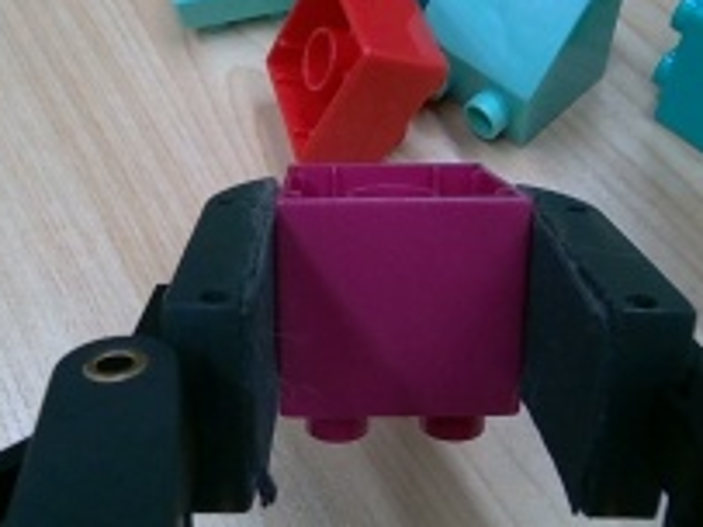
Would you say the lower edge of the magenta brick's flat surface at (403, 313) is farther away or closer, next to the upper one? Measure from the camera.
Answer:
farther away
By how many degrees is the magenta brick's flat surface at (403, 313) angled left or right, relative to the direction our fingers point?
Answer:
1° left
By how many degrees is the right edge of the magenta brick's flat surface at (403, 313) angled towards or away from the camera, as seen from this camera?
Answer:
5° away
